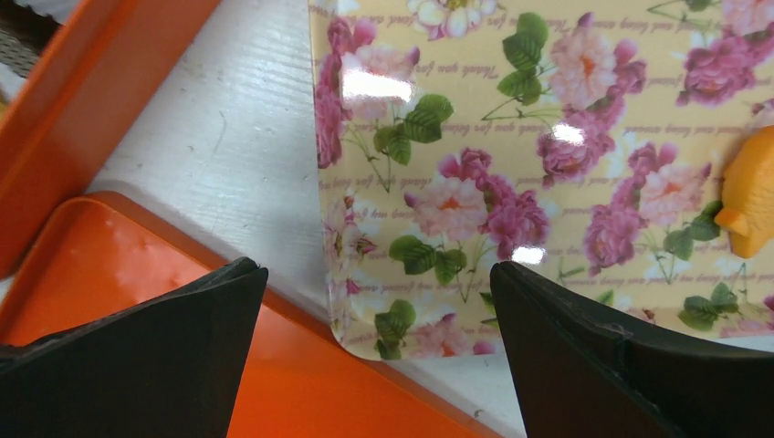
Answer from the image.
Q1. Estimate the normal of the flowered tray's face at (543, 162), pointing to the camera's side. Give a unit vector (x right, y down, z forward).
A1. [0.07, 0.25, -0.97]

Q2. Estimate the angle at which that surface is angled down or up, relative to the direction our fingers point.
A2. up by 36 degrees

